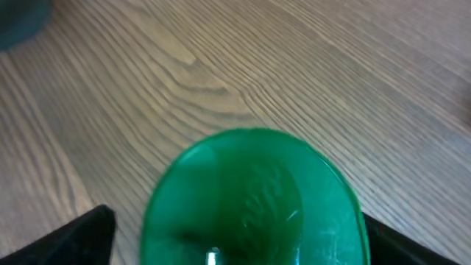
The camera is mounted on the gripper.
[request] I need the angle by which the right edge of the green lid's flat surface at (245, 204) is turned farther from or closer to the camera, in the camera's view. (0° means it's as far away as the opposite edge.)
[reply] 2° closer
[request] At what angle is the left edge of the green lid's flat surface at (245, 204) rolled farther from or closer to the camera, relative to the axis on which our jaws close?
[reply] 5° farther
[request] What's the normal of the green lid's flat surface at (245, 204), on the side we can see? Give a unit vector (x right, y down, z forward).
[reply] [-0.08, -0.33, -0.94]
